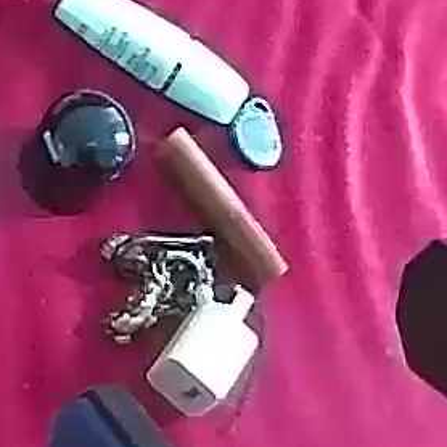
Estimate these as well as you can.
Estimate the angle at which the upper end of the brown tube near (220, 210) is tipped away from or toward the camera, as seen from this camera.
3 deg away.
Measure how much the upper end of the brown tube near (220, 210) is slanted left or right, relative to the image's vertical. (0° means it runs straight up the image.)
36 deg left.
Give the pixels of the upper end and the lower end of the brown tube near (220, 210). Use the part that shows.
(165, 137) and (273, 284)
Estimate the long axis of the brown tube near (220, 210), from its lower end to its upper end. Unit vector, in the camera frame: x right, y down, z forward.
x=-0.62, y=-0.78, z=0.04
